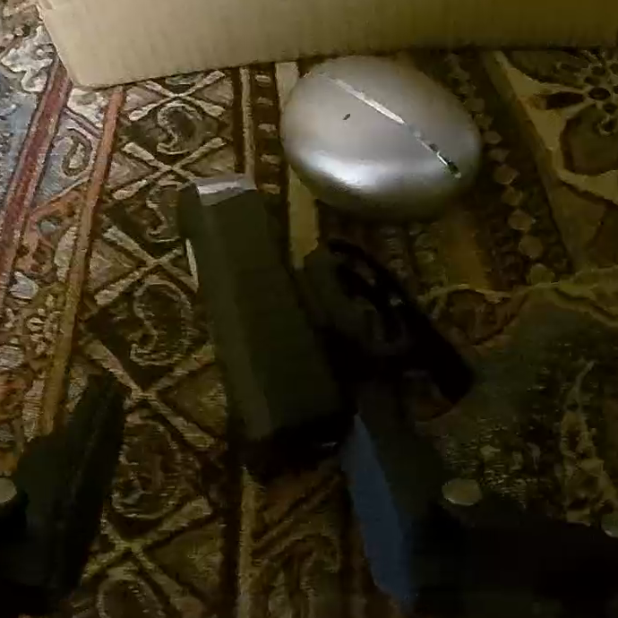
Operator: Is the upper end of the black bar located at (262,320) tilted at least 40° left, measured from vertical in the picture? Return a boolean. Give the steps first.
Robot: Ends: upper (213,175); lower (310,465)
Result: false
